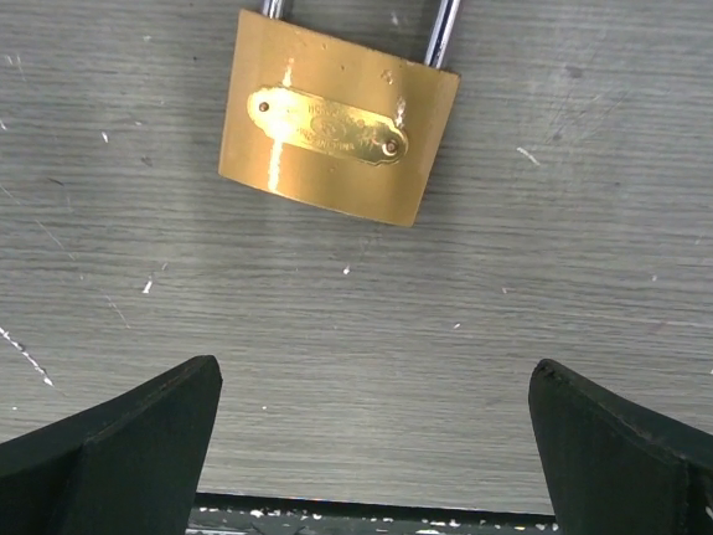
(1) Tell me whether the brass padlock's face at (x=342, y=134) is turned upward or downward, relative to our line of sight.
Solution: down
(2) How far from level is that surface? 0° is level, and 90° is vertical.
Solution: 3 deg
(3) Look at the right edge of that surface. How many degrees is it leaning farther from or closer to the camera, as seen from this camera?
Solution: closer by 2 deg
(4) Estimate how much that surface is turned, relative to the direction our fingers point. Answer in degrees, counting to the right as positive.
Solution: 1
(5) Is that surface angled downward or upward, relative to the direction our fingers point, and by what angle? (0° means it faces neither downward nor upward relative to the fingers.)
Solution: up by 21 deg
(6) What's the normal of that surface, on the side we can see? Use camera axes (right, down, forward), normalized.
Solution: x=-0.02, y=0.43, z=-0.90
